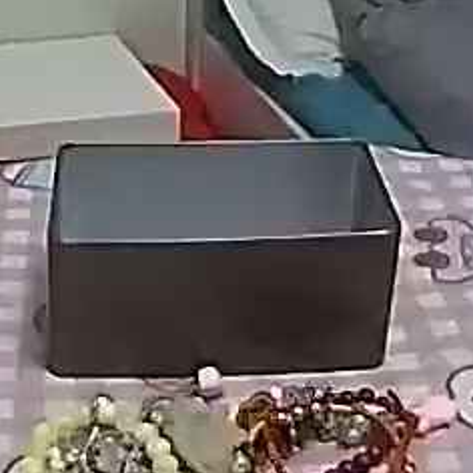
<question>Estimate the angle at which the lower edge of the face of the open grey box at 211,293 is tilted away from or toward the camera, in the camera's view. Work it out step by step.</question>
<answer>Normal (right, down, forward): x=0.10, y=0.46, z=-0.88
Result: Away by 30 degrees</answer>
